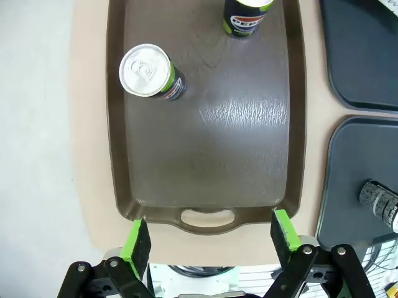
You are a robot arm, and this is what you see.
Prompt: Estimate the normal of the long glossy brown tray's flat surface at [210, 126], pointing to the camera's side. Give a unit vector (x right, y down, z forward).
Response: (-0.07, 0.19, -0.98)

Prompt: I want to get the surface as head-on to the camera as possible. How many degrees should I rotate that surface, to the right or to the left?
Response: Turn it to the right by 1 deg

